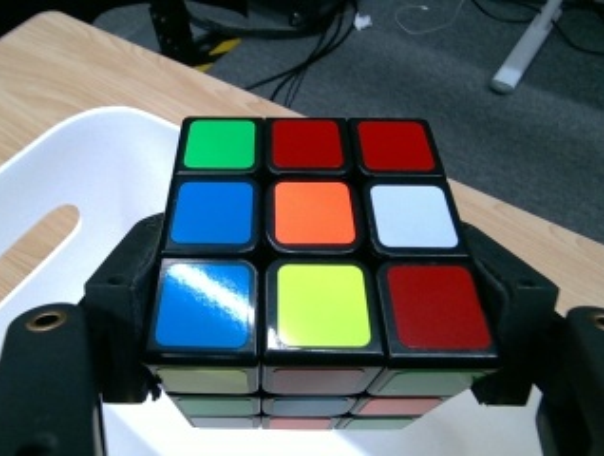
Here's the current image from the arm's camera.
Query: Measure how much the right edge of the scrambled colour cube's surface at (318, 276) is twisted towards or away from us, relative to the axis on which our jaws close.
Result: Towards by 1°.
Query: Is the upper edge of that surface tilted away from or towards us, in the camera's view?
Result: Away.
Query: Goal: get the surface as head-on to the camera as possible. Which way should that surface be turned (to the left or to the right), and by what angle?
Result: Turn it left by 7°.
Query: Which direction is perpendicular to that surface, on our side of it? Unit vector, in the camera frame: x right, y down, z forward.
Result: x=0.07, y=-0.54, z=-0.84
